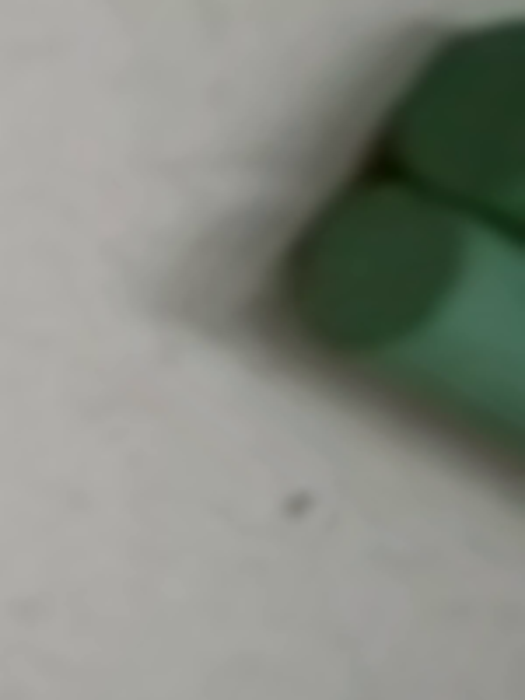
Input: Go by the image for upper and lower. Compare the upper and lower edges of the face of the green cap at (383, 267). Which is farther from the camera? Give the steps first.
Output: Normal (right, down, forward): x=-0.55, y=-0.23, z=-0.80
Result: upper
